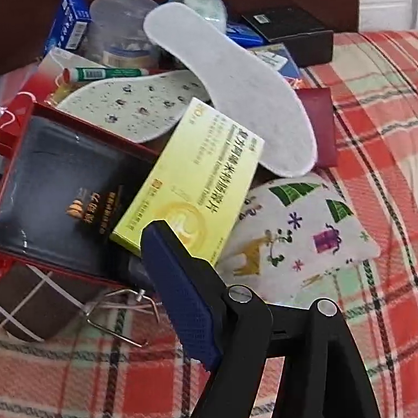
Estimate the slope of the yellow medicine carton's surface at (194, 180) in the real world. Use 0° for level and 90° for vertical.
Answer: 21 degrees
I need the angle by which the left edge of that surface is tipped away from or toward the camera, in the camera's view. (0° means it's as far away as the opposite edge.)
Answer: 15 degrees toward the camera
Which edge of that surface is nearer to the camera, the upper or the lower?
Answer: the lower edge
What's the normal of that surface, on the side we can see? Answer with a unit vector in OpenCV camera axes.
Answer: (0.27, -0.36, -0.89)
